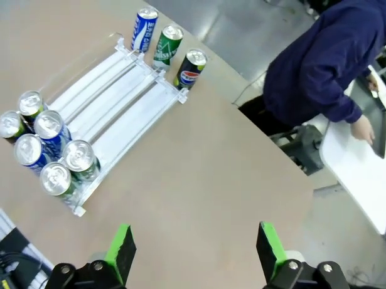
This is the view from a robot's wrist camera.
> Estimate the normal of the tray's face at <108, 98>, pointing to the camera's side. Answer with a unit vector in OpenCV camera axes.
[0.30, -0.33, -0.90]
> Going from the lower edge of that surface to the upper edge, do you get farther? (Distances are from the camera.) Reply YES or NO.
YES
